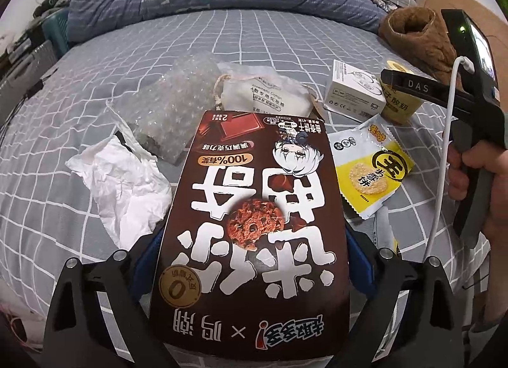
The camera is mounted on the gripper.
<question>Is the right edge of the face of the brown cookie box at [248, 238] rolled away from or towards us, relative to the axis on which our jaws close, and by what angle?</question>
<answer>0 degrees.</answer>
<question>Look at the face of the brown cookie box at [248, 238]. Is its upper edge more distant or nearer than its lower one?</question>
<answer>More distant.</answer>
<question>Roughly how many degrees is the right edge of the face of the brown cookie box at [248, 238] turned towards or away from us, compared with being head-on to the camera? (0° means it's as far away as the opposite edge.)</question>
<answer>0 degrees.</answer>
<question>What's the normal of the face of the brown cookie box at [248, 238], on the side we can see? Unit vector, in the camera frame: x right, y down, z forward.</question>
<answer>[0.03, -0.55, -0.84]</answer>
